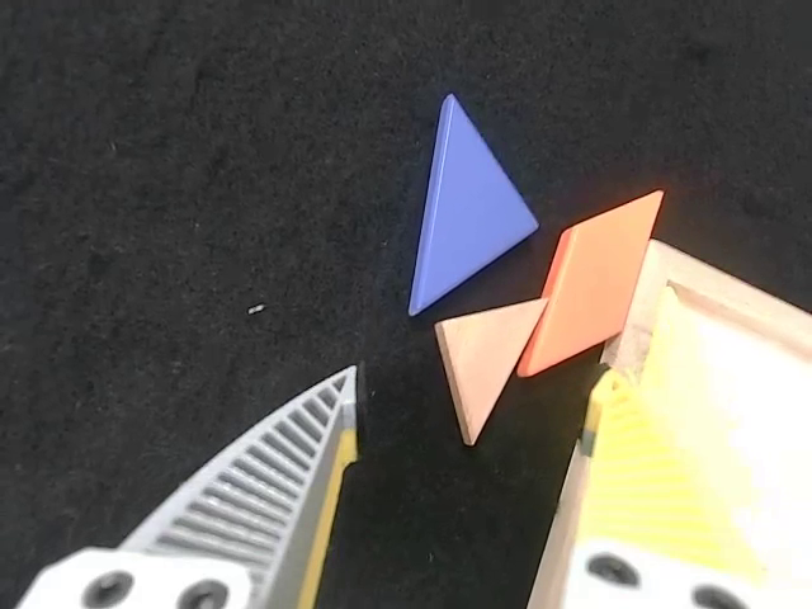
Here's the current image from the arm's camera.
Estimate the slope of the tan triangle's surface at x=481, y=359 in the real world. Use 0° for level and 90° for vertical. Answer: 2°
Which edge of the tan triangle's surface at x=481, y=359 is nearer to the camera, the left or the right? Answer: The left edge
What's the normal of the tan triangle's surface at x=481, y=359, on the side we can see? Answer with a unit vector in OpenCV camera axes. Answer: [0.25, -0.12, -0.96]
